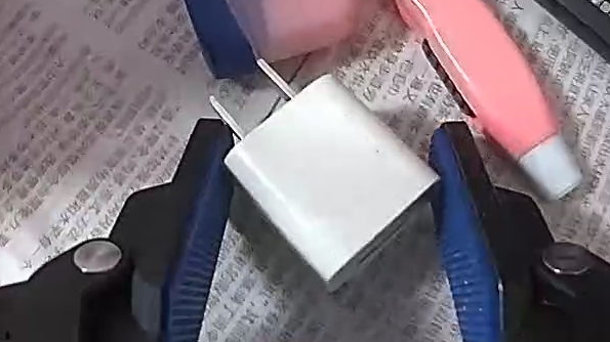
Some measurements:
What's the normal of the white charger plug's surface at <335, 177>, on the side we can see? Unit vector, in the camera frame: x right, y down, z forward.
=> x=-0.09, y=-0.25, z=-0.96
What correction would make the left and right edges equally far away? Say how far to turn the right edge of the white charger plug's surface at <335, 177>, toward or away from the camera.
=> turn it away from the camera by 3°
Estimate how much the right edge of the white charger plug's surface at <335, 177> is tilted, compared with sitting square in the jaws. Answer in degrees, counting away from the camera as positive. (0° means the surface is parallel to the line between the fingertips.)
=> -3
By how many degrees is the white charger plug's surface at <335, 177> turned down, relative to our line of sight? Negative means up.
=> -14
